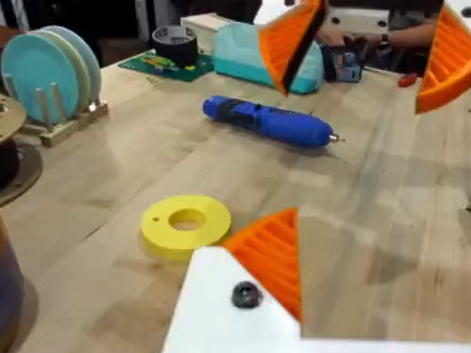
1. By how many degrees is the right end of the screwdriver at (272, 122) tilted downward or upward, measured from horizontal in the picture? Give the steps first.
Ends: right (339, 140); left (203, 103)
Result: 15 degrees down
